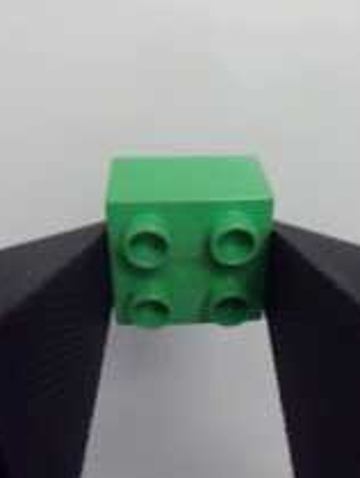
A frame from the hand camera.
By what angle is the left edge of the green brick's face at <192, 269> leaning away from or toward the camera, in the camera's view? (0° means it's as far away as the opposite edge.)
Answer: 4 degrees toward
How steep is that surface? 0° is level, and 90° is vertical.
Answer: 9 degrees
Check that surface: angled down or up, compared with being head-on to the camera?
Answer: Down
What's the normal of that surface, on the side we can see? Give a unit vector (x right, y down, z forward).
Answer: [0.03, 0.46, -0.89]
